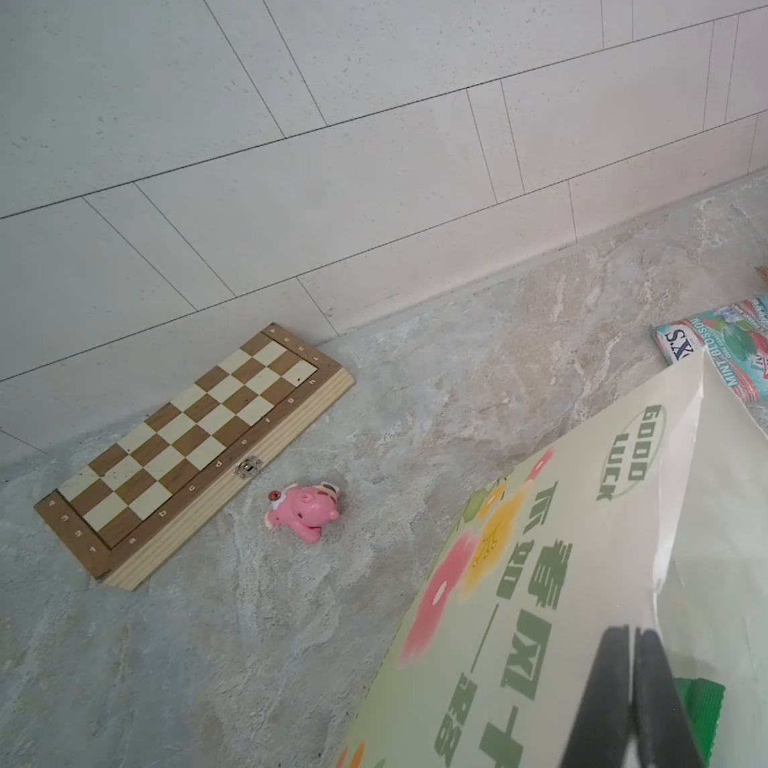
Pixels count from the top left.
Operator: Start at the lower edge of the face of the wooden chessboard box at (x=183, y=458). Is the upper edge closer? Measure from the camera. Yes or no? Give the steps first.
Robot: Normal (right, down, forward): [-0.40, -0.59, -0.70]
Result: No.
